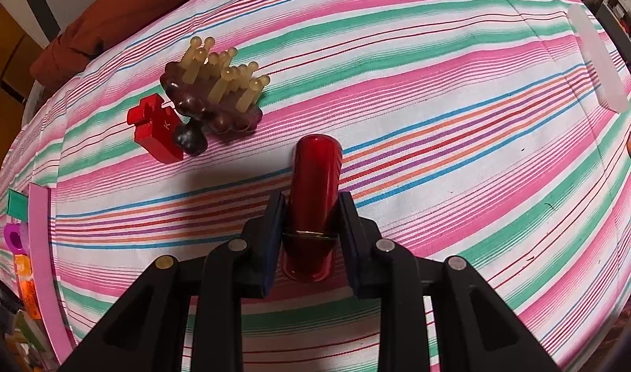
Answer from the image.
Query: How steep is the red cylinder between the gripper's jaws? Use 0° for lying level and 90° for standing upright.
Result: 1°
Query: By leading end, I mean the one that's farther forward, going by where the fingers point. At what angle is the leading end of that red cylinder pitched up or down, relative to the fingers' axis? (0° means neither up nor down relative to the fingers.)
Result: Up by 55°
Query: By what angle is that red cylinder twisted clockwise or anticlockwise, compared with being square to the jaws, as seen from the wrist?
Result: Clockwise by 7°
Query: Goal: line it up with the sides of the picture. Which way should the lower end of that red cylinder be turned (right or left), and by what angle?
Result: Turn it right by 6°
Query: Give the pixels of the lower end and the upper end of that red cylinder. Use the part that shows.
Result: column 304, row 281 and column 319, row 134
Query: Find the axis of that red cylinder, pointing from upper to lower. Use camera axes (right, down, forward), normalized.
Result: [-0.10, 0.99, -0.14]
